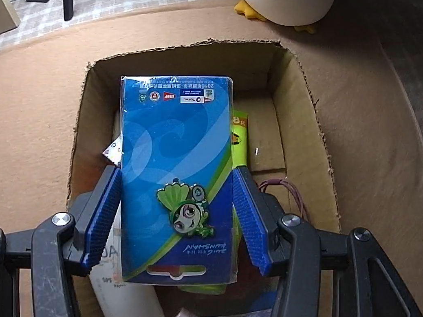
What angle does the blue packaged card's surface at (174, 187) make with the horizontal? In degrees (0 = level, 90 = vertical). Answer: 13°
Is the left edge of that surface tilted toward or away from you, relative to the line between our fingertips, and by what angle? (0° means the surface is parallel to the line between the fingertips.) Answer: away by 1°
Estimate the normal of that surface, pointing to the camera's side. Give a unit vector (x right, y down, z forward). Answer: [0.13, -0.08, -0.99]
